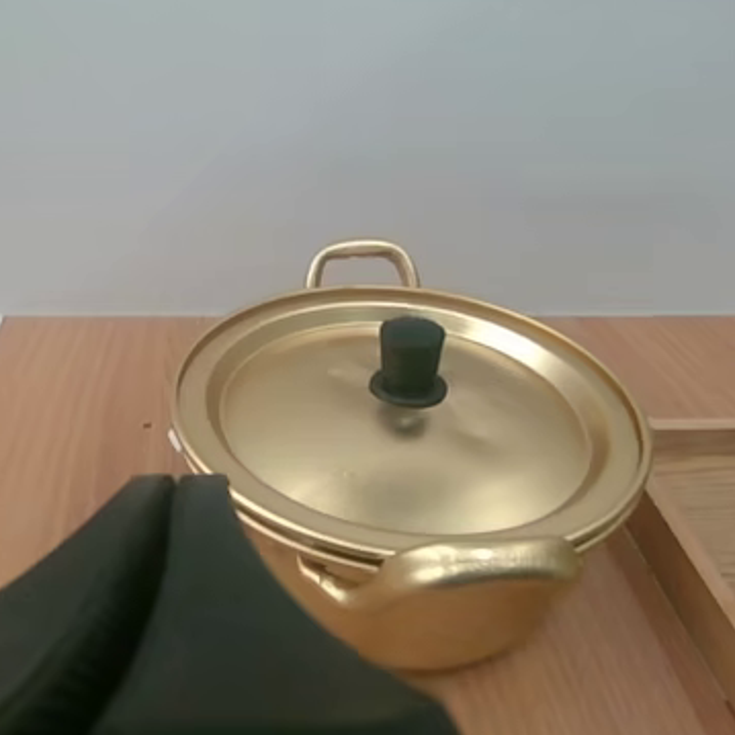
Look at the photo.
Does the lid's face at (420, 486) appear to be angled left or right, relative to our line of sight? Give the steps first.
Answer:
Normal (right, down, forward): [0.08, -0.85, -0.53]
Result: Right.
